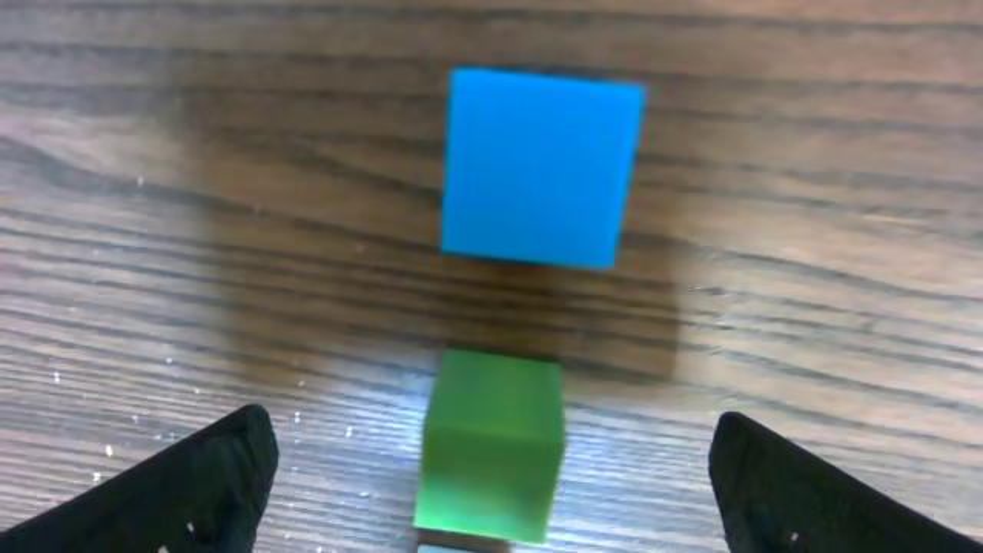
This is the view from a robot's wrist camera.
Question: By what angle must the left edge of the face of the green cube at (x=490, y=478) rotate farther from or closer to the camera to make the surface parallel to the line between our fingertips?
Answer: 0°

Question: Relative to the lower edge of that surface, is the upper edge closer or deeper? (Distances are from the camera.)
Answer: Closer

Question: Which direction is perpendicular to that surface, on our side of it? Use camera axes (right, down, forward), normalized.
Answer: x=-0.01, y=0.32, z=-0.95

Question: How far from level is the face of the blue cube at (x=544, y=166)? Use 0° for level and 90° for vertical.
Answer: 3°

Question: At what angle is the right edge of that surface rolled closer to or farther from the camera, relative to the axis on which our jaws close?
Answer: 4° closer to the camera

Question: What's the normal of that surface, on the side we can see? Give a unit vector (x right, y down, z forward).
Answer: x=-0.09, y=0.31, z=-0.95

